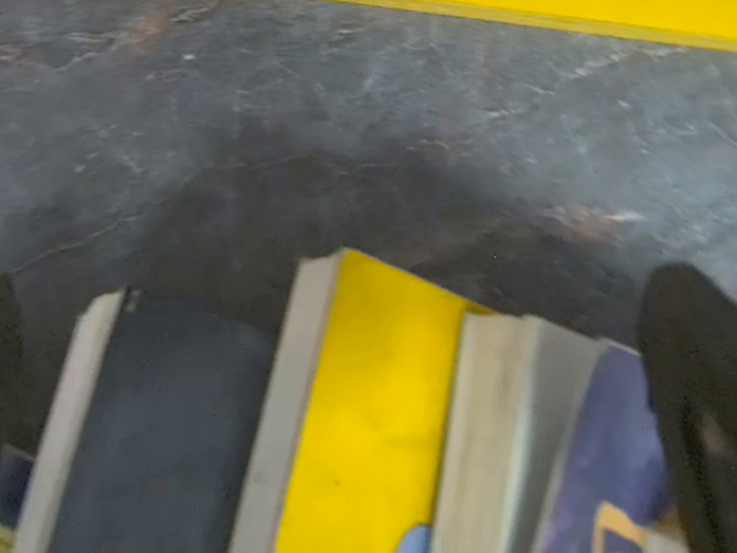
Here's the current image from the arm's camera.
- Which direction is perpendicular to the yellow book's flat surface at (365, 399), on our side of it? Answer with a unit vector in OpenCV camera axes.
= x=0.51, y=0.06, z=-0.86
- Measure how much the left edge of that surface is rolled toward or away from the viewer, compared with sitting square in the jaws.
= Toward by 26°
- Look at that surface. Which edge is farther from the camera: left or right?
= Right
